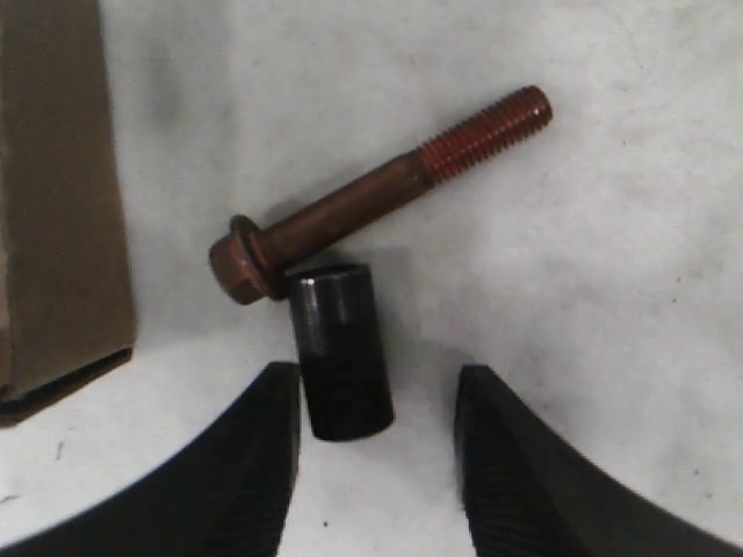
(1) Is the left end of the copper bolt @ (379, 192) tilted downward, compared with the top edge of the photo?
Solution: yes
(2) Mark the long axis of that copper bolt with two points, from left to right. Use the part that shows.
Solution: (218, 280) and (548, 100)
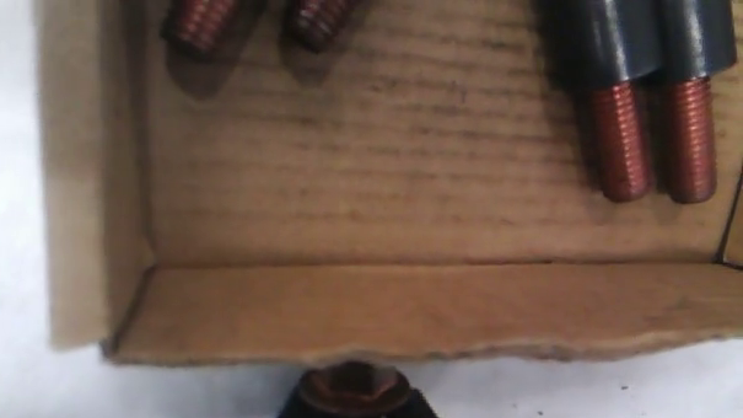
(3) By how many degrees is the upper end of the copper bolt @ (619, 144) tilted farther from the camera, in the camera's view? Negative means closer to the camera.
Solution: -19
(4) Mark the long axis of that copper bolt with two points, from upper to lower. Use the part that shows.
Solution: (612, 85) and (626, 201)
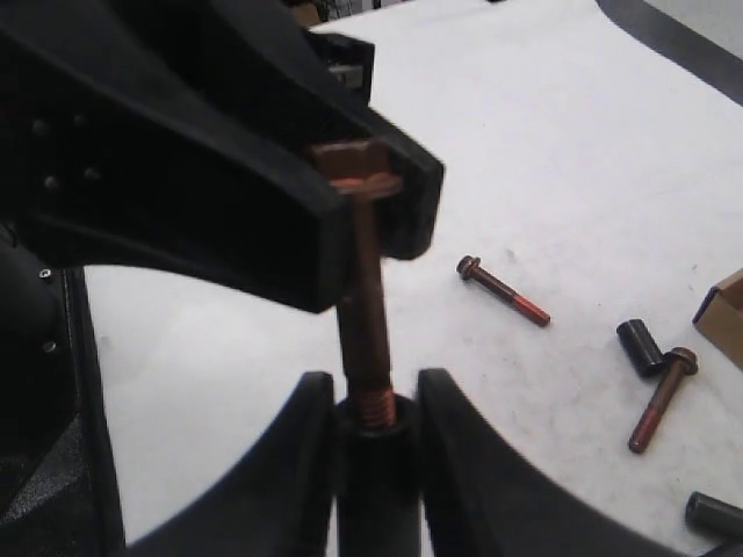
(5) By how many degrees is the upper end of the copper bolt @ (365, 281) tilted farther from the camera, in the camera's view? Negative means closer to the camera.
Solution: -17
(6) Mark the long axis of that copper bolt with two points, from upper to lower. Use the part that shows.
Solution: (362, 139) and (368, 427)
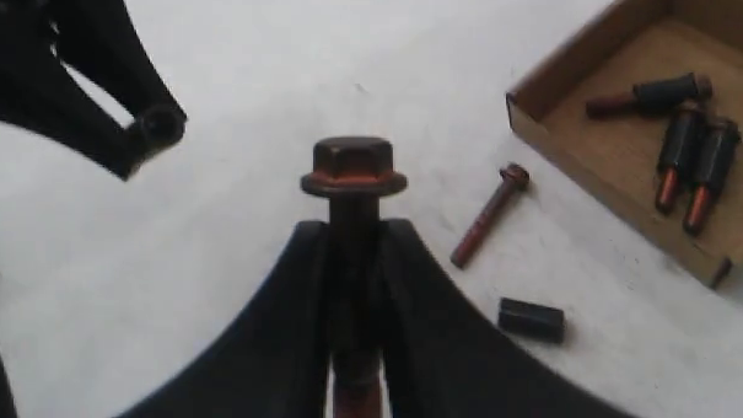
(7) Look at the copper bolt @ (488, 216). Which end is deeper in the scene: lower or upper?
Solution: the upper end
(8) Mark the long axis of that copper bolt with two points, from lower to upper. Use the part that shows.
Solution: (455, 265) and (522, 167)
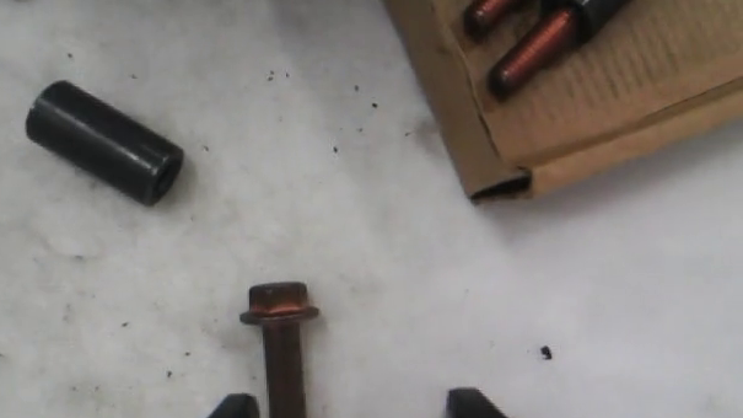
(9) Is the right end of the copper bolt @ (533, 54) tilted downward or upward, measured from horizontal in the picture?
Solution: upward
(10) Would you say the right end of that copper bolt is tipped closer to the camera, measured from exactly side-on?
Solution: no
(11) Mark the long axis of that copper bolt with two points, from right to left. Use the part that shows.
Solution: (581, 16) and (489, 89)
